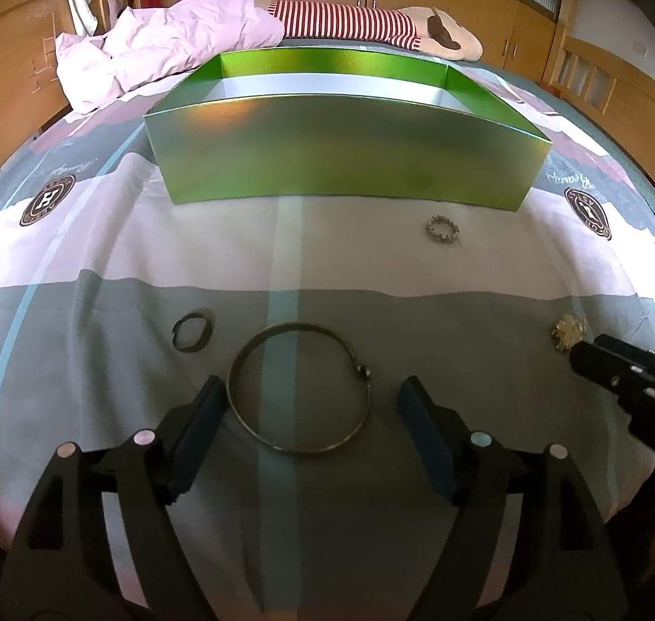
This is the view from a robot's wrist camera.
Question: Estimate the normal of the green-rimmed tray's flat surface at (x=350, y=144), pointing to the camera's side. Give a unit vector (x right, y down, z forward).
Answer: [0.07, 0.87, -0.49]

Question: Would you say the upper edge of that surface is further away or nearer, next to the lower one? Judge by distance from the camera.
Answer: Nearer.

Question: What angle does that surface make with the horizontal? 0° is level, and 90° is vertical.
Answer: 90°.

